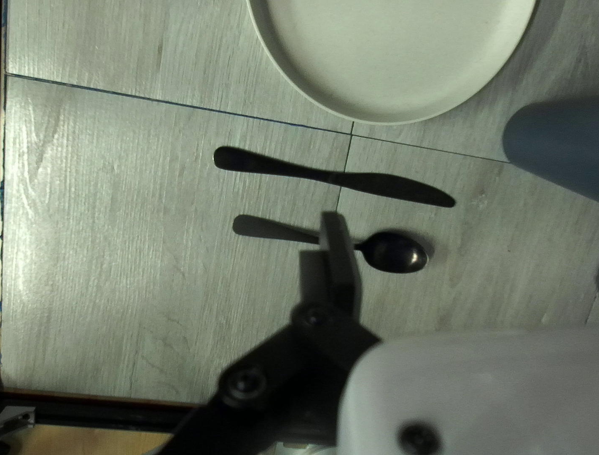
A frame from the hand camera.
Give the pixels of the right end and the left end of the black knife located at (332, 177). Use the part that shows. (456, 198) and (213, 156)
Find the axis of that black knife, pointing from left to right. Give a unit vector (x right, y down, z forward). (0.97, 0.15, 0.17)
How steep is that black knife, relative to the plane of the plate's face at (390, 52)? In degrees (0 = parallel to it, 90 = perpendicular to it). 0 deg
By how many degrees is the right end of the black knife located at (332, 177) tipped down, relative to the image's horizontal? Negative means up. 10
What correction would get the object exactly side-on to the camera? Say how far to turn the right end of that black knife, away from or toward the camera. Turn it 13 deg toward the camera
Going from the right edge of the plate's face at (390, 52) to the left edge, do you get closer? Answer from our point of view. Yep
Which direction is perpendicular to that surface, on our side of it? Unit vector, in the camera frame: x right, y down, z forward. (0.12, 0.24, -0.96)
